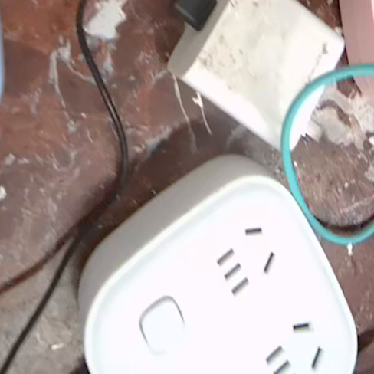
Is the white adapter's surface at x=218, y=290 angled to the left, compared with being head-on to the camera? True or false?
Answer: false
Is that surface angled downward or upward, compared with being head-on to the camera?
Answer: downward
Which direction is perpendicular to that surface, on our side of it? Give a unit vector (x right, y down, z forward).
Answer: [0.30, 0.31, -0.90]
